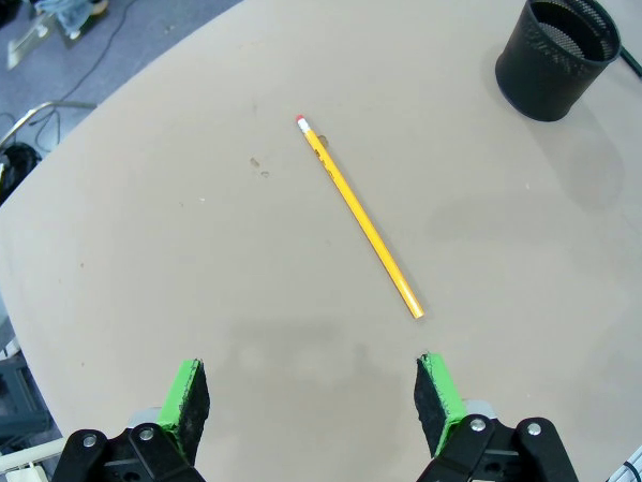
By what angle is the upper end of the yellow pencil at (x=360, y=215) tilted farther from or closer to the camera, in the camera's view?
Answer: 12 degrees farther
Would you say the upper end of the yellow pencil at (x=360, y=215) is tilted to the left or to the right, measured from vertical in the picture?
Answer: left
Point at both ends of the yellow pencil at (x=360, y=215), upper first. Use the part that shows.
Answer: (x=297, y=116) and (x=419, y=317)
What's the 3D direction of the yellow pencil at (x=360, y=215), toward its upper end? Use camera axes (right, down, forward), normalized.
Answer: [-0.49, -0.85, 0.19]
